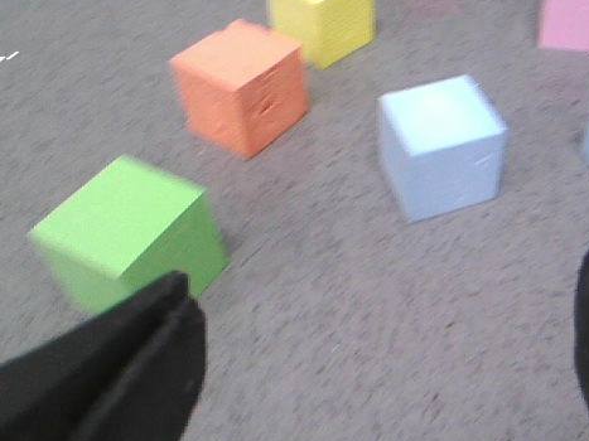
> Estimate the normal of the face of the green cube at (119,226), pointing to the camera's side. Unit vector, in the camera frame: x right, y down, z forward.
(-0.14, -0.64, -0.76)
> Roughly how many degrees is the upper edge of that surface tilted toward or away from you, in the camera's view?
42° away from me
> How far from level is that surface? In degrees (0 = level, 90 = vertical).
1°
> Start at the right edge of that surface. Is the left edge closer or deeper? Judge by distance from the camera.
deeper
